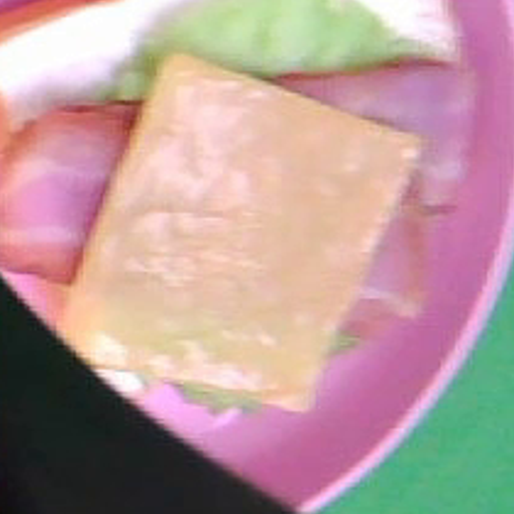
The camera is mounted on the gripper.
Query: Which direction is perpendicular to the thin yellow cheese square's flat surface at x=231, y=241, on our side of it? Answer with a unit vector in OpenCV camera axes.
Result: (0.61, 0.40, -0.68)
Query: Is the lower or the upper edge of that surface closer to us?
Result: The upper edge
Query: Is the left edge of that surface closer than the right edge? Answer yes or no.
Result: Yes
